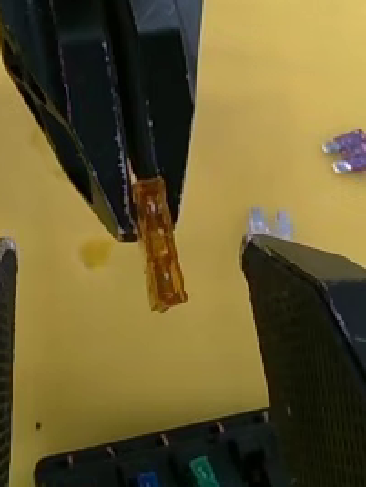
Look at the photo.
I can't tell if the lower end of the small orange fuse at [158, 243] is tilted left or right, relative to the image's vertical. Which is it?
right
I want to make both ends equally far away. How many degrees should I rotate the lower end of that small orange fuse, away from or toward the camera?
turn it 6° toward the camera
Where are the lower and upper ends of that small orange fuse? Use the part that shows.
[169, 309] and [147, 179]
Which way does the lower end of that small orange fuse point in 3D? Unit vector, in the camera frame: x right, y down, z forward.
(0.16, 0.98, 0.11)
